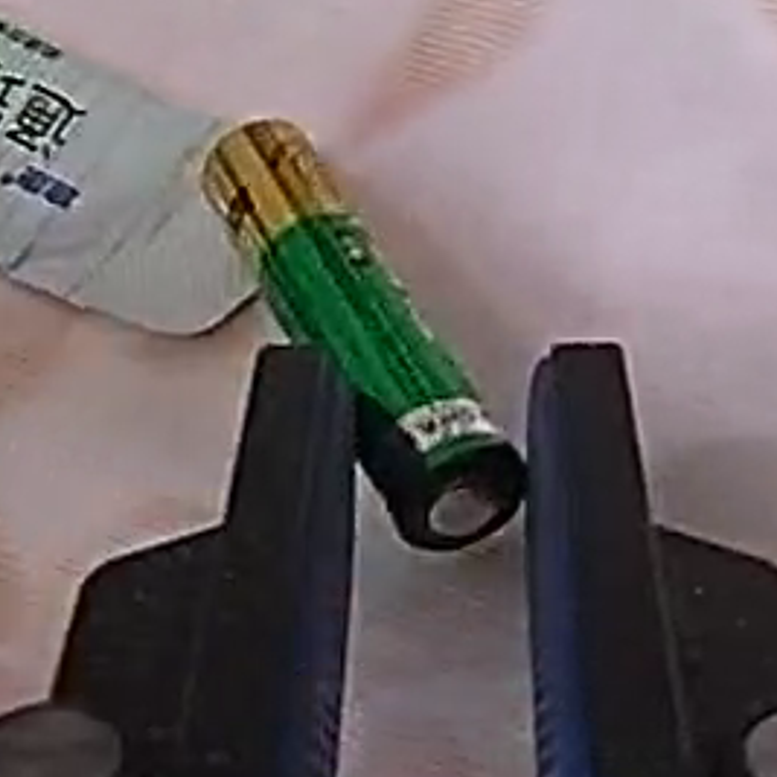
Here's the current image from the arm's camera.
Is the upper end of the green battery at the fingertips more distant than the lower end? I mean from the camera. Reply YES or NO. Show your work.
Ends: upper x=235, y=126; lower x=491, y=533
Axis, lower to upper (right, down, forward): [-0.44, -0.72, 0.54]
Result: YES
